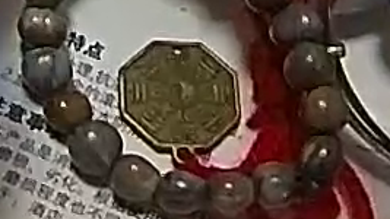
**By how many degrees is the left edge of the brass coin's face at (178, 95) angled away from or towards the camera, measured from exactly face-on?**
Towards by 9°

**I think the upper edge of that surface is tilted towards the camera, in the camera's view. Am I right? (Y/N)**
N

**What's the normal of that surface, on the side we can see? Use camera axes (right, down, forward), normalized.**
x=0.16, y=-0.34, z=-0.93

